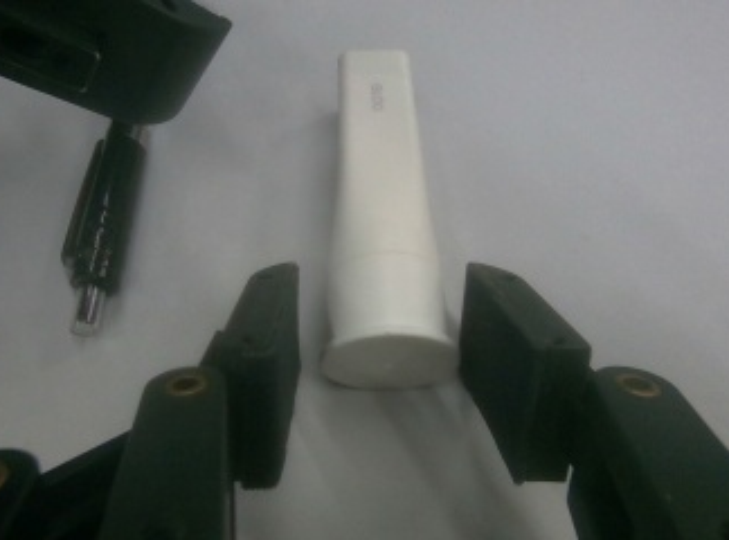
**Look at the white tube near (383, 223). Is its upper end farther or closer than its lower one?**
Farther.

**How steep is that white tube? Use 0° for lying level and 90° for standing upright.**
2 deg.

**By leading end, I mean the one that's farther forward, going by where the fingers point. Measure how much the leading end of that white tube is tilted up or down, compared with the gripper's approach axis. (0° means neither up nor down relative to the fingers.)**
39 deg up.

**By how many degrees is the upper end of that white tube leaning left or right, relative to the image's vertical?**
3 deg left.

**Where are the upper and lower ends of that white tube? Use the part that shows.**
(374, 50) and (392, 387)

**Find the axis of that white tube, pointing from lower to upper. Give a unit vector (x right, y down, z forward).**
[-0.02, -0.84, 0.55]

